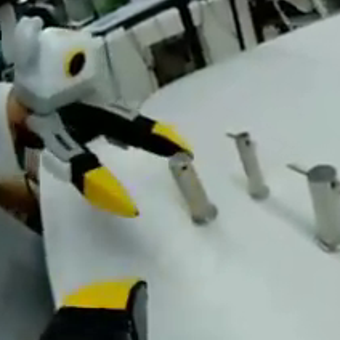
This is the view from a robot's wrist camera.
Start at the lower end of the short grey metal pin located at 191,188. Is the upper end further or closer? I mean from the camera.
Closer

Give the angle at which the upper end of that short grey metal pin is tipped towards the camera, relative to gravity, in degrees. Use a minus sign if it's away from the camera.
0

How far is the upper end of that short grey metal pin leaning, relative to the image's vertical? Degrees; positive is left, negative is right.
24

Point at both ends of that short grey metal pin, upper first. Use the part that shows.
176,154 and 207,222

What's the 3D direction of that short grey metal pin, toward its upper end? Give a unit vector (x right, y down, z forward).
(-0.36, -0.80, -0.48)

